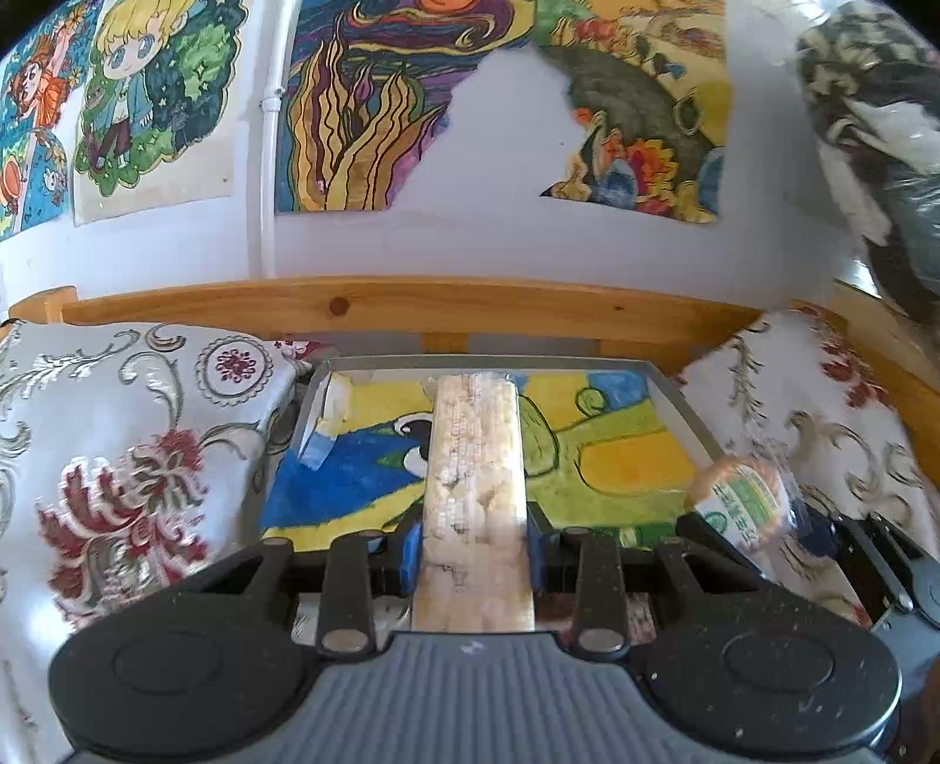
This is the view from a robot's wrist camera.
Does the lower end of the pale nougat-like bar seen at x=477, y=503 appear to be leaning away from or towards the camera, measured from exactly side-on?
Towards

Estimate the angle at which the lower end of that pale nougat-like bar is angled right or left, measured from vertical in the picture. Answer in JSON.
{"direction": "left", "degrees": 2}

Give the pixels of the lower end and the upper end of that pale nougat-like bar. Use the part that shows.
x=471, y=633 and x=482, y=372

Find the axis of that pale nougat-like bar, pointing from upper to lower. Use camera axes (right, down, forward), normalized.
x=-0.05, y=0.61, z=-0.79

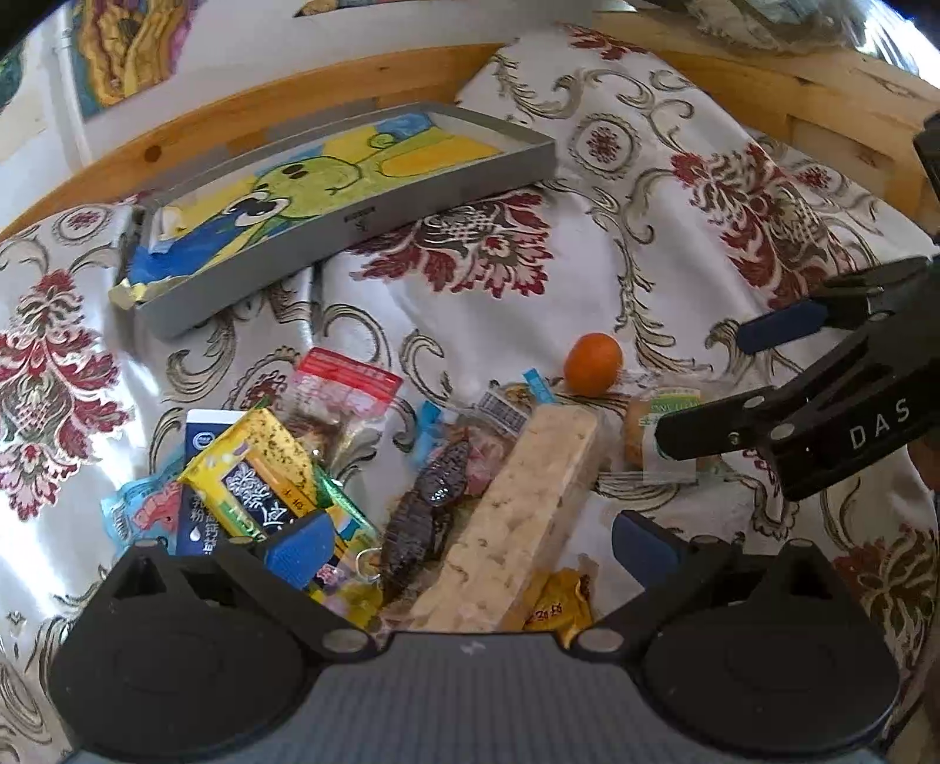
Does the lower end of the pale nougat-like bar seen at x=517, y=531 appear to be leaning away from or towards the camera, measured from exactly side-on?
Towards

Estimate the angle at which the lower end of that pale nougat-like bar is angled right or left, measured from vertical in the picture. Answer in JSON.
{"direction": "left", "degrees": 31}

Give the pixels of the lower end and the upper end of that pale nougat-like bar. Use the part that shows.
x=443, y=649 and x=585, y=408

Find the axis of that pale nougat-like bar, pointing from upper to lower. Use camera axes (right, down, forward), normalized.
x=-0.51, y=0.63, z=-0.58

